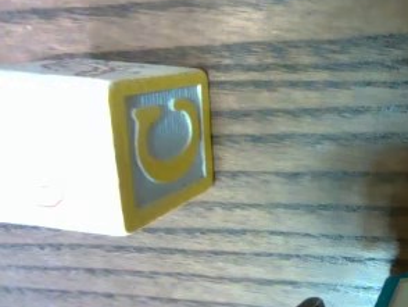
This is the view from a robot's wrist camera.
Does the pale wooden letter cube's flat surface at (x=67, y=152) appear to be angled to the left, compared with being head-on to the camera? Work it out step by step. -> Normal (right, down, forward): x=-0.55, y=0.24, z=-0.80
Result: Yes.
